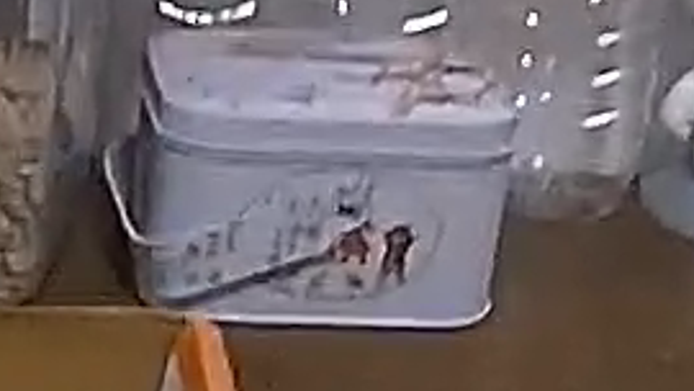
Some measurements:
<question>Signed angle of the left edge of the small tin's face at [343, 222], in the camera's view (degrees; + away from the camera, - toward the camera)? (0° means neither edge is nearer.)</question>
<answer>-14</answer>
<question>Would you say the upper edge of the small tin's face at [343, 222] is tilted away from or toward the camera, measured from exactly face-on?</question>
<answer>toward</answer>
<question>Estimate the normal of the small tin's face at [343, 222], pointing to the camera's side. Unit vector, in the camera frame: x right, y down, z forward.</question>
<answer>[0.23, 0.30, -0.92]</answer>
